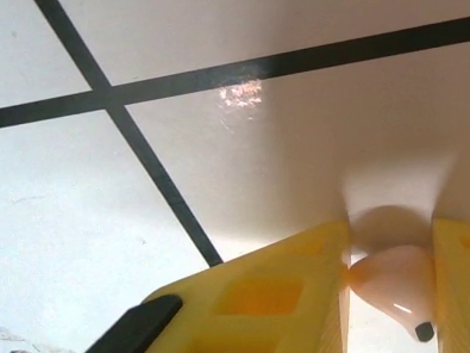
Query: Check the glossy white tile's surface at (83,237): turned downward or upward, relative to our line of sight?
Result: Down
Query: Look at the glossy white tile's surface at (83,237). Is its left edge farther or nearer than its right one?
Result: Farther
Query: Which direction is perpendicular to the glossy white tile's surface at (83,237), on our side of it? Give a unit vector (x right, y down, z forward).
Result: (-0.30, 0.68, -0.66)
